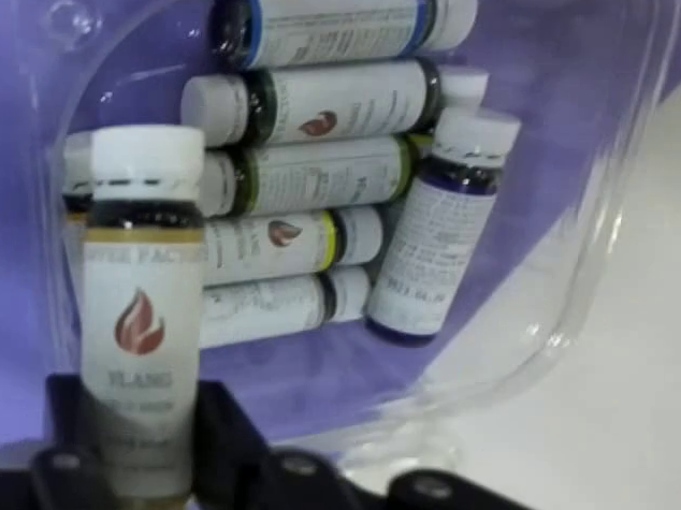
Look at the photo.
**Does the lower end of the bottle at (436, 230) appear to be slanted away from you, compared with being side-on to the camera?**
Yes.

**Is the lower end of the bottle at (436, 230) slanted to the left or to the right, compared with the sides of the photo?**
Left.

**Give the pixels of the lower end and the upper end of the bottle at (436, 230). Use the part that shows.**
(392, 342) and (484, 109)

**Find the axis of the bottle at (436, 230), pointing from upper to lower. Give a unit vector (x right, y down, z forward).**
(-0.26, 0.91, 0.32)

